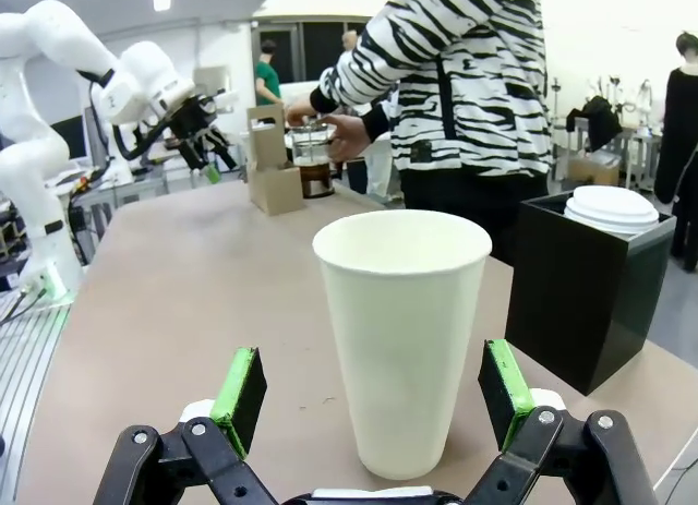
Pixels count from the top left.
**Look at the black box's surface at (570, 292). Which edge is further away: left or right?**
Left.

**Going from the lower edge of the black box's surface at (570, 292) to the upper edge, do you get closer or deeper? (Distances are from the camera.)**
Closer.

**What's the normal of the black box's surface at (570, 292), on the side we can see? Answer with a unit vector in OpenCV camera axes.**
(-0.90, 0.23, -0.37)

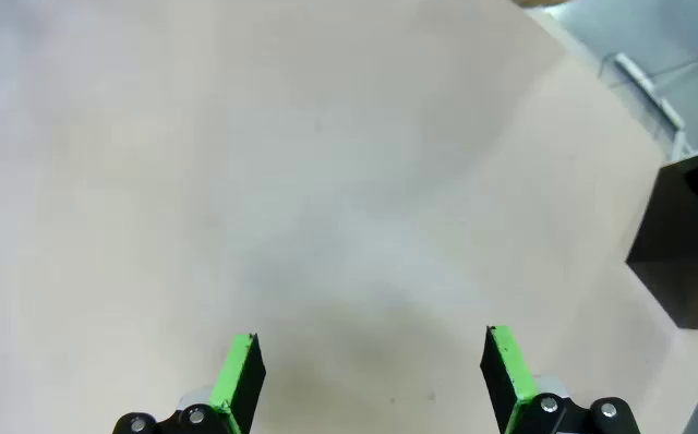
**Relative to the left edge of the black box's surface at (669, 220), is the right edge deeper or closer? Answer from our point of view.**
Closer.

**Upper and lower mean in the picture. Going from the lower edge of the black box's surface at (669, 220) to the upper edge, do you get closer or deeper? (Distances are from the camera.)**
Deeper.

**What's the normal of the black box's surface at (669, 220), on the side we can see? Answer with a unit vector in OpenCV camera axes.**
(-0.80, -0.60, -0.01)

